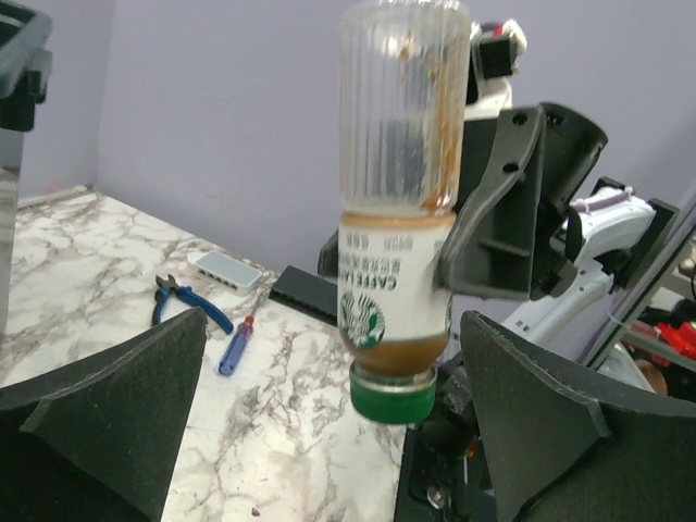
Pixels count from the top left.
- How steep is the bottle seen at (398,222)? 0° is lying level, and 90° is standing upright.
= 68 degrees
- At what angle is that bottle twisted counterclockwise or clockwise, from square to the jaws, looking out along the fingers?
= CW by 3 degrees
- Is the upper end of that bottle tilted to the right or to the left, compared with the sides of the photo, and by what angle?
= right by 4 degrees
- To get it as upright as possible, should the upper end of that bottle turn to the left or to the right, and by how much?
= turn it right by 20 degrees
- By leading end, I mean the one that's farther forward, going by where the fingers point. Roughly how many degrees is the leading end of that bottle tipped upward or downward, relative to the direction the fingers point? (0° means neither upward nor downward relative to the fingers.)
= up by 53 degrees
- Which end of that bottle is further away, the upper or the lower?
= lower
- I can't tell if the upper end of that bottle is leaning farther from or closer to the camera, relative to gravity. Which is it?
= farther
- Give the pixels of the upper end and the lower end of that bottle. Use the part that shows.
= (413,0) and (383,423)
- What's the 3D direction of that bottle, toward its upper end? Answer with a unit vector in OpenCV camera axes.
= [0.04, -0.98, -0.22]
